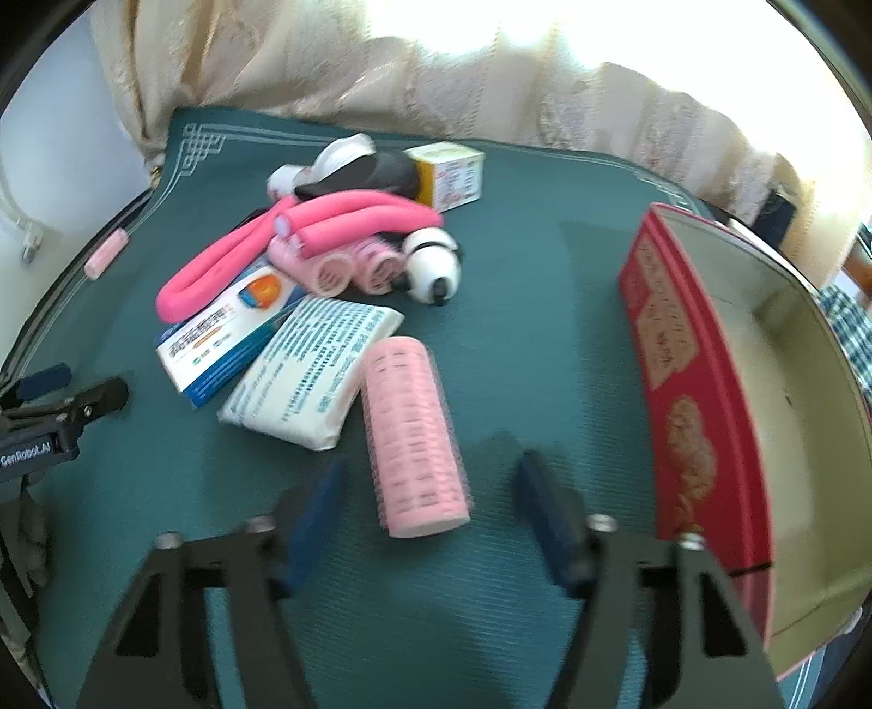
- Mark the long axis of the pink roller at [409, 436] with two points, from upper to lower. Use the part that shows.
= [392, 337] and [429, 534]
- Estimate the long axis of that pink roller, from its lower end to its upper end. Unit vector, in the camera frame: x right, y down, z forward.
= (-0.21, -0.76, 0.61)
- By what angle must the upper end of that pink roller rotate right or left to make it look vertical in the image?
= turn it 11° right
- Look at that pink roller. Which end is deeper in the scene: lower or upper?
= upper
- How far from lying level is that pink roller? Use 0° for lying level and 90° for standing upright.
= 1°
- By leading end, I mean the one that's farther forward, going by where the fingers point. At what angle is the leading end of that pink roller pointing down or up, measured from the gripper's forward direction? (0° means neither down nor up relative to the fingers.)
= 39° up
